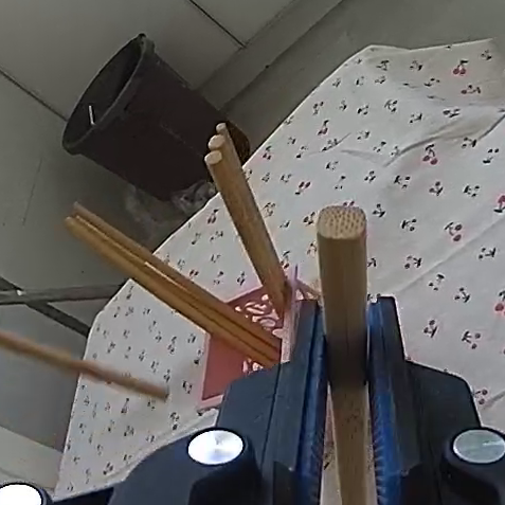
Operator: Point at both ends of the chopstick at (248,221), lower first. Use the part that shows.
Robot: (289,315) and (210,127)
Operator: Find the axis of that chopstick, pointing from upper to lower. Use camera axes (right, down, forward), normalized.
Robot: [0.25, 0.57, 0.78]
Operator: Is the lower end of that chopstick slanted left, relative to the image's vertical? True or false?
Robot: False.
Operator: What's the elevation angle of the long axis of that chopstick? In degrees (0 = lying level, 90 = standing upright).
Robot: 59 degrees.
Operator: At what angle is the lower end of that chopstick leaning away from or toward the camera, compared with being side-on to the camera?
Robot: 50 degrees away from the camera.
